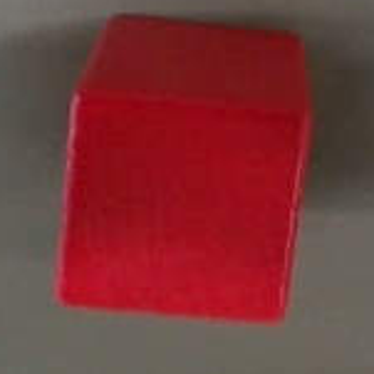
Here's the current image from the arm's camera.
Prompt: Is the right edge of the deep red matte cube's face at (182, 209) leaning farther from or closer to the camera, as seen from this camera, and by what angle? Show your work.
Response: Normal (right, down, forward): [-0.05, 0.44, -0.89]
Result: Closer by 3 degrees.

